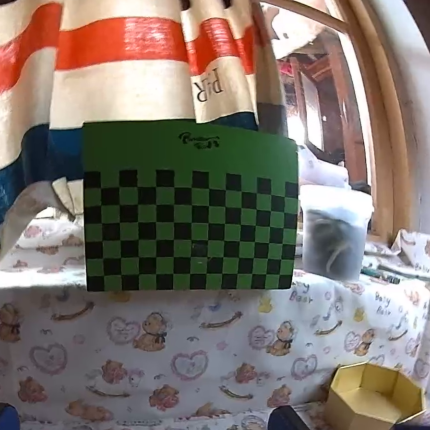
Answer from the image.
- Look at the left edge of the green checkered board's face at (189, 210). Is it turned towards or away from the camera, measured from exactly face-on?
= towards
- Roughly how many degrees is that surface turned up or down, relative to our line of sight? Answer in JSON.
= {"direction": "down", "degrees": 1}
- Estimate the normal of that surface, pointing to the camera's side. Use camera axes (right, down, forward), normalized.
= x=0.30, y=0.03, z=-0.95
